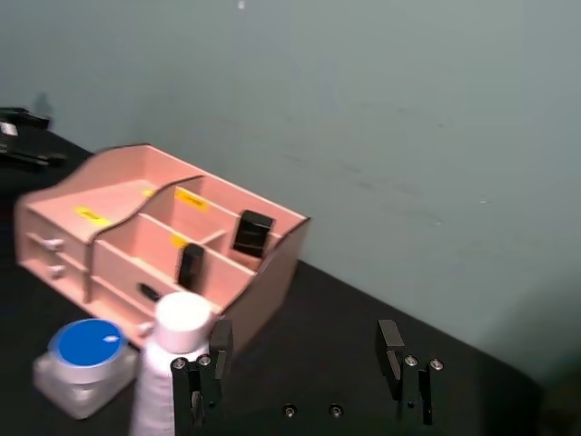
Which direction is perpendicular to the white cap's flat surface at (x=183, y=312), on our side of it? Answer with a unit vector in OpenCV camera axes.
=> x=0.27, y=-0.81, z=-0.52
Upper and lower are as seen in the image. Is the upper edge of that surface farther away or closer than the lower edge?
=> Farther away.
